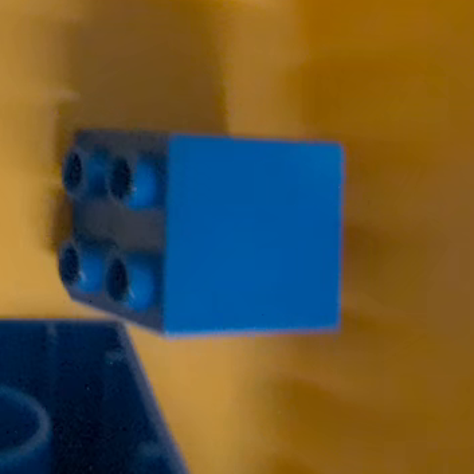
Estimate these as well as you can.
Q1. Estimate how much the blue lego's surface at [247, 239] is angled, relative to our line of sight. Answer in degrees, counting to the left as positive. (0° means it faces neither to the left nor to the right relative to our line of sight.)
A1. -39

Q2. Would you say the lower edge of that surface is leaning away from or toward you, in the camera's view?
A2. Away

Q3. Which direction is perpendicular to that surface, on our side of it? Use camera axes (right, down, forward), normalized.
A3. [0.62, 0.14, -0.77]

